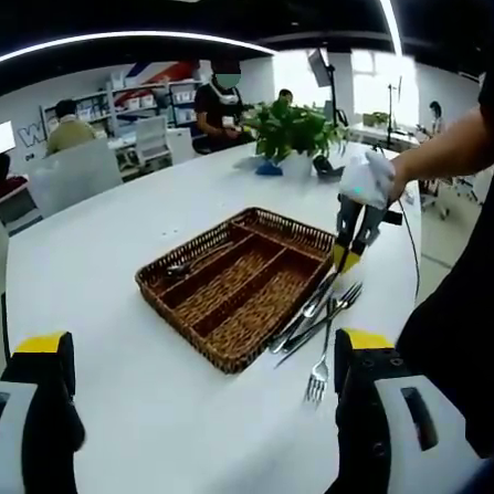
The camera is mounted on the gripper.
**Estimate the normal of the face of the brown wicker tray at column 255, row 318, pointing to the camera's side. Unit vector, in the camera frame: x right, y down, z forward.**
x=0.02, y=-0.80, z=-0.60

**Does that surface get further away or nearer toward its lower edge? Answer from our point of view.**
nearer

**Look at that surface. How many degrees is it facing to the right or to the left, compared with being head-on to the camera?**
5 degrees to the right

